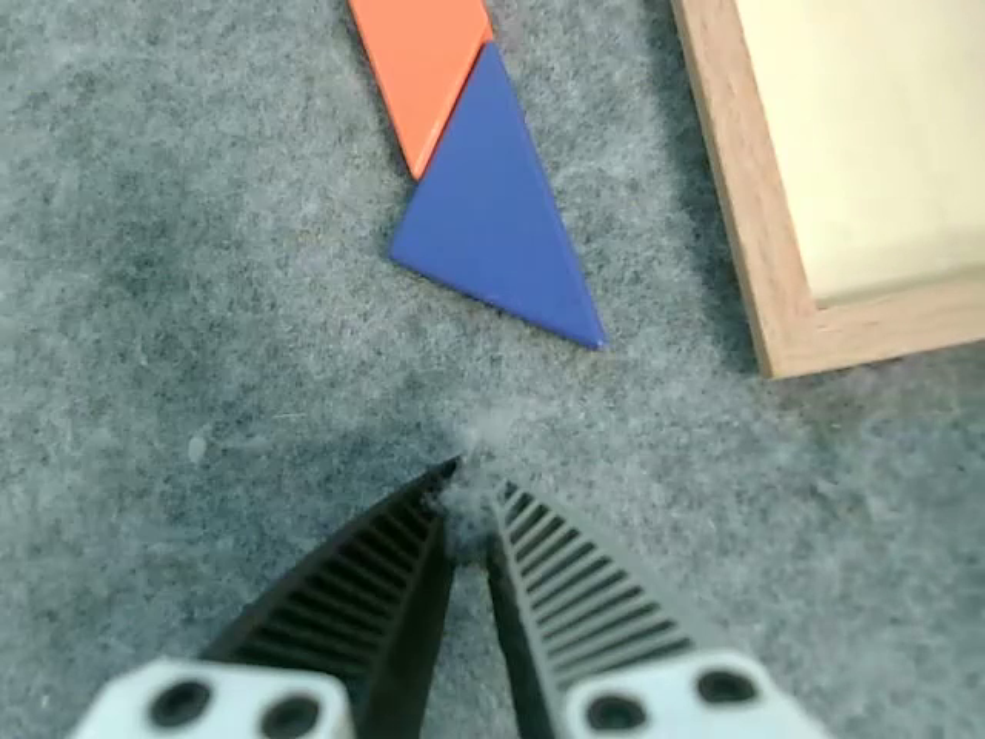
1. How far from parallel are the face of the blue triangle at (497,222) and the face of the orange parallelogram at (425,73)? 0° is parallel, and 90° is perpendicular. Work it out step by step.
Normal (right, down, forward): x=-0.24, y=-0.12, z=-0.96
Other normal: x=-0.25, y=-0.10, z=-0.96
Result: 1°
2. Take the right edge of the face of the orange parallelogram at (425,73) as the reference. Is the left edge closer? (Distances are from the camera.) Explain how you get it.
Normal (right, down, forward): x=-0.25, y=-0.10, z=-0.96
Result: No
